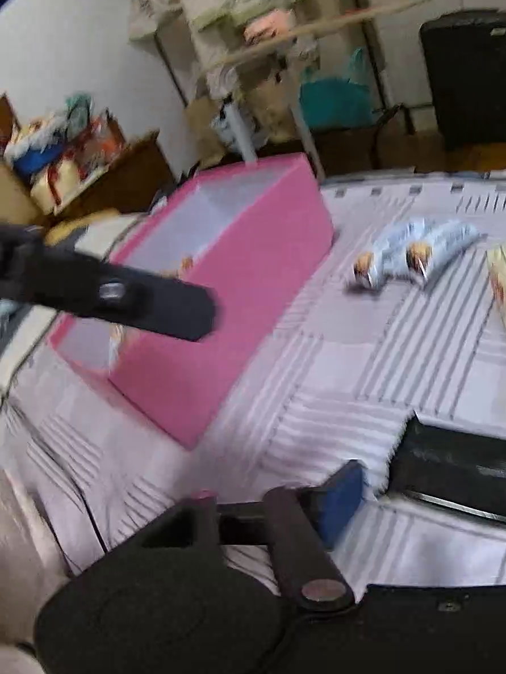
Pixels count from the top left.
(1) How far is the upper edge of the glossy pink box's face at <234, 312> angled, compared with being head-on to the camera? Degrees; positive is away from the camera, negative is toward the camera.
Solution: -8
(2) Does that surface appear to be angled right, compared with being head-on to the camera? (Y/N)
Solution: Y
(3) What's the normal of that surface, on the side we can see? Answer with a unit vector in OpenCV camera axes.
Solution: (0.67, 0.13, -0.73)
